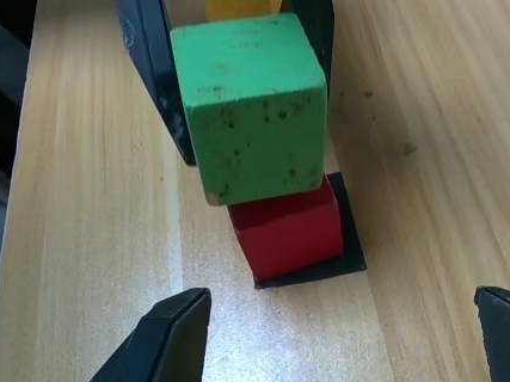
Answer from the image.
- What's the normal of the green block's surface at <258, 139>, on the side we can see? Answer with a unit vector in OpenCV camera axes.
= x=0.13, y=0.70, z=-0.70
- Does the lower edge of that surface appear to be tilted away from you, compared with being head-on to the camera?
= Yes.
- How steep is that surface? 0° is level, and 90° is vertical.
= 86°.
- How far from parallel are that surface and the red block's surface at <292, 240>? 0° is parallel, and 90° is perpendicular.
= 7°.
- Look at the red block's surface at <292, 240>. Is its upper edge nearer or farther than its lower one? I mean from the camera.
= Nearer.
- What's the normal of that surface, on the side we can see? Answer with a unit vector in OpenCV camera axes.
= x=0.23, y=0.72, z=-0.66
